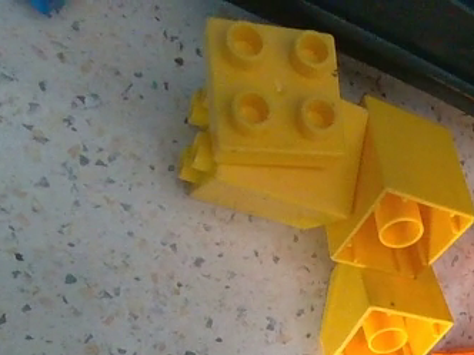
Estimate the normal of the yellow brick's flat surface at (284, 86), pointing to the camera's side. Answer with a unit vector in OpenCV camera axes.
[0.16, -0.30, -0.94]

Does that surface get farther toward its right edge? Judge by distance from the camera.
Yes

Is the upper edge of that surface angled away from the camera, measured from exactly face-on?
Yes

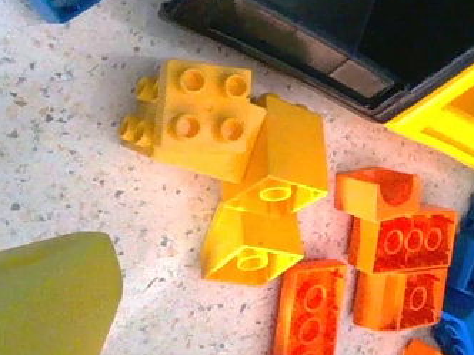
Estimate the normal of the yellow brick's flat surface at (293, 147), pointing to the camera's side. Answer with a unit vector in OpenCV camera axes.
[0.56, -0.36, -0.75]

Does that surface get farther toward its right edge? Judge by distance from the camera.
Yes

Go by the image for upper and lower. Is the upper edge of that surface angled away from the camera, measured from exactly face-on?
Yes

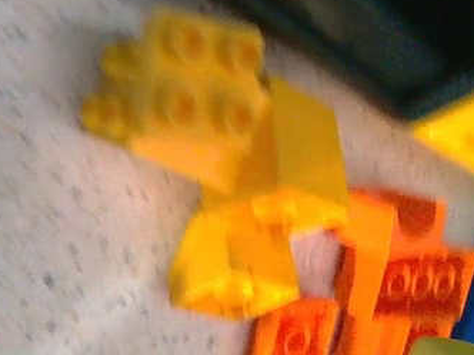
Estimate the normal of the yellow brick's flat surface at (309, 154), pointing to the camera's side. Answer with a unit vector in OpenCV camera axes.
[0.68, -0.34, -0.65]

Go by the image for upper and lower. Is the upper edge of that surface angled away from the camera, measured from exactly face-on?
Yes

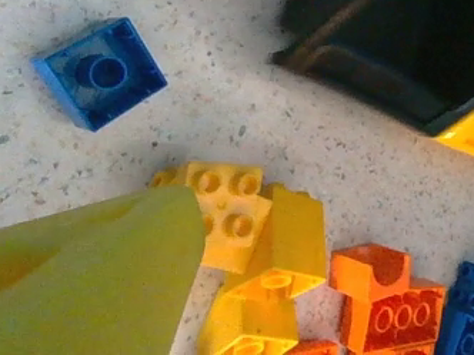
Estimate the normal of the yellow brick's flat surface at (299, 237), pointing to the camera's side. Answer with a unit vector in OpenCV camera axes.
[0.59, -0.38, -0.71]

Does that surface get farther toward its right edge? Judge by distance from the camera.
Yes

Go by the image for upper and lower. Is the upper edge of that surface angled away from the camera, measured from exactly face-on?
Yes

